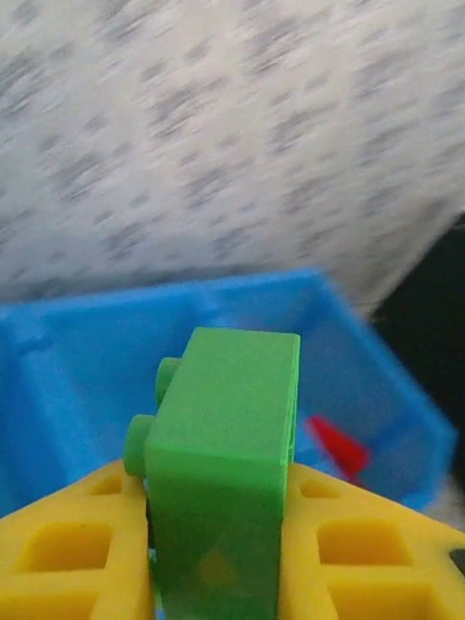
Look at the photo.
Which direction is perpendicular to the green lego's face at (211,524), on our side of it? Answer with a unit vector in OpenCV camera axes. x=-0.15, y=0.43, z=-0.89
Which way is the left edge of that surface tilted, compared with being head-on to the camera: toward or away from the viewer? away
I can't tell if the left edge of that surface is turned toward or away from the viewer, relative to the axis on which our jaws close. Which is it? away
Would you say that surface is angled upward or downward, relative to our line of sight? down
